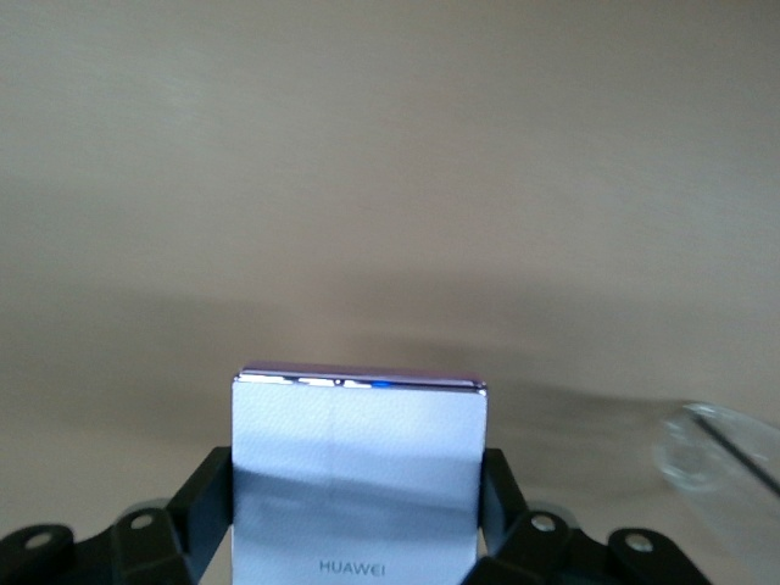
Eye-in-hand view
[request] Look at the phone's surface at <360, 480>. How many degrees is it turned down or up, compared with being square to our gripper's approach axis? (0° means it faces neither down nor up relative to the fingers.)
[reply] 2 degrees up
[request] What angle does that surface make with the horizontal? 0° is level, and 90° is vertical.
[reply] 8 degrees
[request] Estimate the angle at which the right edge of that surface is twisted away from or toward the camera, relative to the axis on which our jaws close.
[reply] 2 degrees toward the camera
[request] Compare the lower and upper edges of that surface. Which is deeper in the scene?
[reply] the lower edge
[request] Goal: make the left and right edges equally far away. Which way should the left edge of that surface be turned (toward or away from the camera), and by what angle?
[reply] turn it 5 degrees toward the camera
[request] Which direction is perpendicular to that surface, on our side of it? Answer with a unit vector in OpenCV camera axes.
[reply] [-0.02, 0.08, -1.00]
